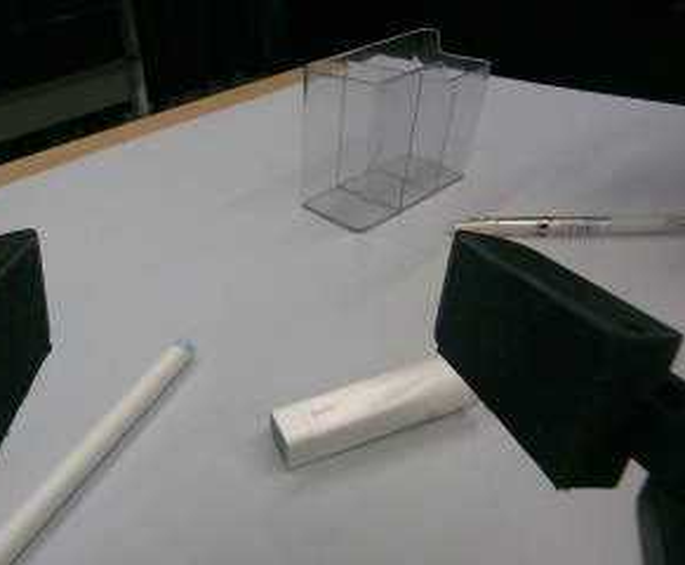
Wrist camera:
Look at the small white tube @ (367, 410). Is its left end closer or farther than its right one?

closer

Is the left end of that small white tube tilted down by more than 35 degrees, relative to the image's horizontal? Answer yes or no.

no

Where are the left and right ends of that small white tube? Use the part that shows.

(276, 442) and (465, 377)

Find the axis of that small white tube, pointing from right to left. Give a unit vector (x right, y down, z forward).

x=-0.89, y=0.28, z=-0.37

